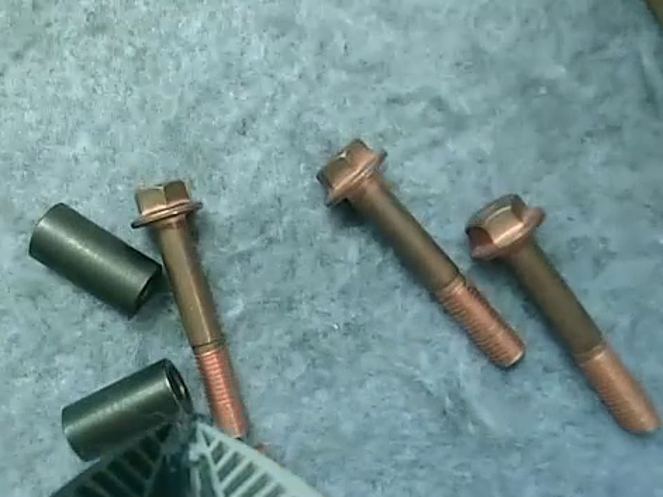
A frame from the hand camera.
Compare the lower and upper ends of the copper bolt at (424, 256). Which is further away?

Lower

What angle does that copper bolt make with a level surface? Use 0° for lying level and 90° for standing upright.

7°

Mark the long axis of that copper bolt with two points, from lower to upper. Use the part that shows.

(516, 362) and (336, 154)

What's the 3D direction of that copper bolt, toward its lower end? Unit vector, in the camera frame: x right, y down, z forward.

x=0.65, y=0.74, z=0.14

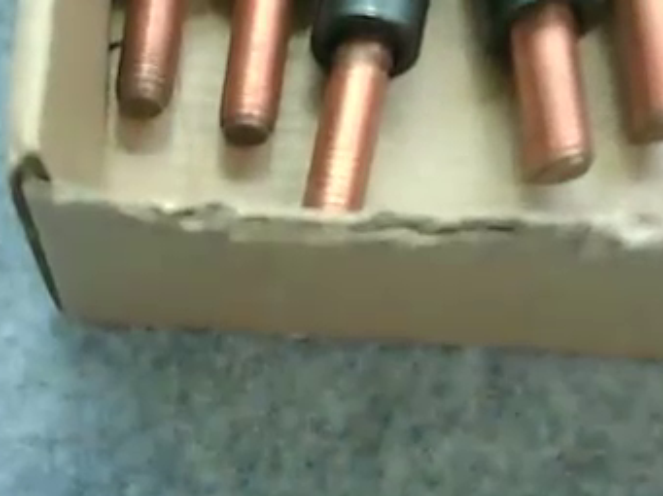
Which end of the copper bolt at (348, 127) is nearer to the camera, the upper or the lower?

Lower

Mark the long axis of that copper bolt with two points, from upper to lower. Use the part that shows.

(367, 38) and (330, 210)

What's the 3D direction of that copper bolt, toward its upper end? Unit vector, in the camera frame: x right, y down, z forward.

x=0.18, y=-0.95, z=0.25

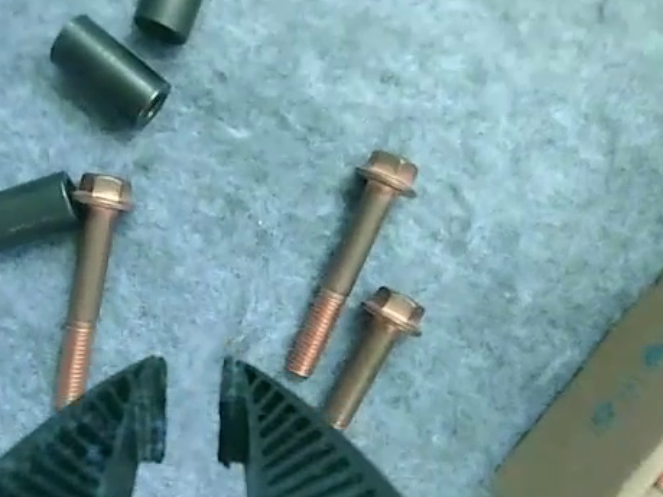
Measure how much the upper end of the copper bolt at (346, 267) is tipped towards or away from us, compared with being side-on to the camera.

Towards by 4°

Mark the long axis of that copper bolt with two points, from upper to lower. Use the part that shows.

(400, 156) and (294, 374)

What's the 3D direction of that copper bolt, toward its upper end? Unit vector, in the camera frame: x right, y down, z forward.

x=0.43, y=-0.90, z=-0.05

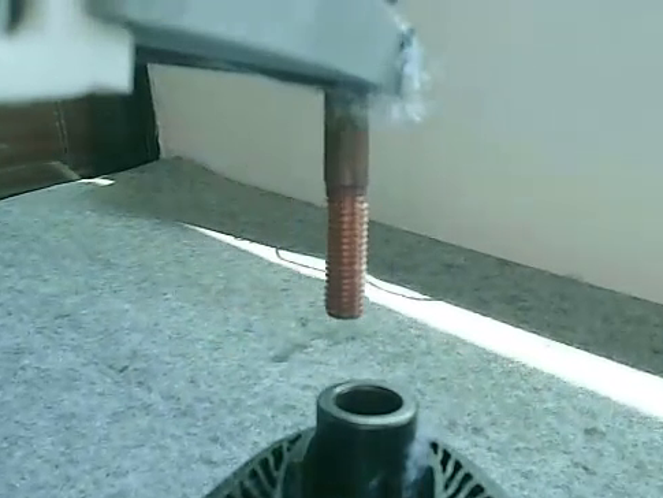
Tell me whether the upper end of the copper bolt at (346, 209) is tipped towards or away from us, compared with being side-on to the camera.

Towards

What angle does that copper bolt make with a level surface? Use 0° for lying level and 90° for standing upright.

82°

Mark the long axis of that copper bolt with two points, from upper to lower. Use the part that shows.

(345, 91) and (347, 318)

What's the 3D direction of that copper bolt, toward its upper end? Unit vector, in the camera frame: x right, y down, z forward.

x=-0.01, y=-0.96, z=-0.26

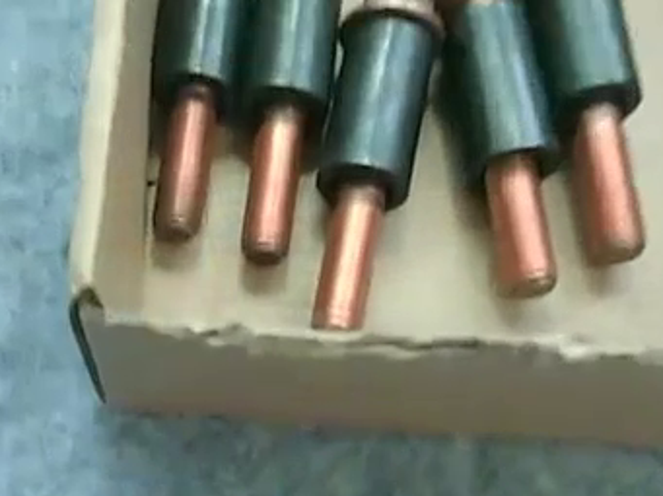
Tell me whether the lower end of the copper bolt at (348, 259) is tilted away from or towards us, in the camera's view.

Towards

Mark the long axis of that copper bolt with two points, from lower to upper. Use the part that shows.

(331, 331) and (365, 183)

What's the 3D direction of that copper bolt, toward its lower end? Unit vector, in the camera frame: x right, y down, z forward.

x=-0.20, y=0.90, z=-0.39

